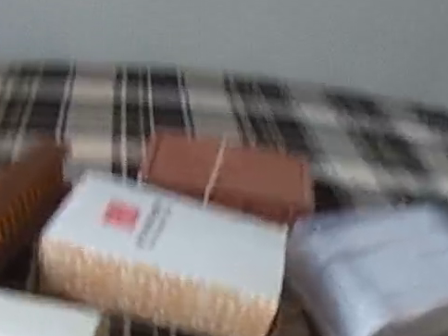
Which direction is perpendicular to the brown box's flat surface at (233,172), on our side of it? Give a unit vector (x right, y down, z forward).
(0.16, -0.81, -0.56)
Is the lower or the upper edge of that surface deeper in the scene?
Upper
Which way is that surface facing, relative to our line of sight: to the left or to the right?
Right
